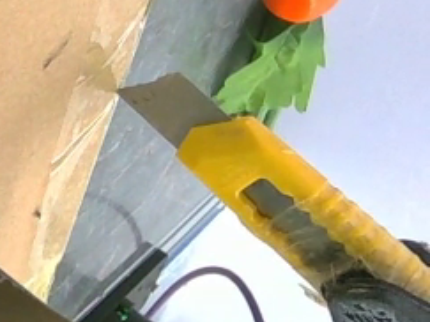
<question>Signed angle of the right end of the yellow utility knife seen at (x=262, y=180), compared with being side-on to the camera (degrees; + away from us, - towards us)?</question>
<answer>0</answer>
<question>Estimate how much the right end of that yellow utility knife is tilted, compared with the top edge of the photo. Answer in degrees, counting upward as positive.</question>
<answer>-39</answer>
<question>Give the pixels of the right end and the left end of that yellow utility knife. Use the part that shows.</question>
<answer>(x=419, y=307) and (x=133, y=75)</answer>
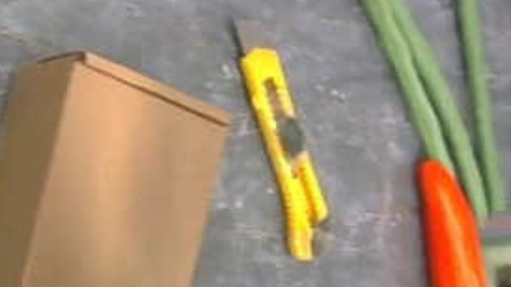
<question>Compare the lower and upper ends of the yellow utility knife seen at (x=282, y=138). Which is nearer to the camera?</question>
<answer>Upper.</answer>
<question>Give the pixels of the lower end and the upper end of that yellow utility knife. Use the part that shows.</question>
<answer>(x=317, y=258) and (x=245, y=17)</answer>
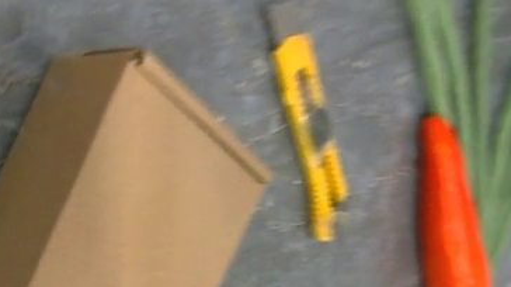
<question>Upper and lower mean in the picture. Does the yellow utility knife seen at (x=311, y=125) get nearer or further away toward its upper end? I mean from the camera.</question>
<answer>Nearer.</answer>
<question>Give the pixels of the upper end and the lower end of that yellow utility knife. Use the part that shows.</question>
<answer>(x=280, y=1) and (x=339, y=238)</answer>
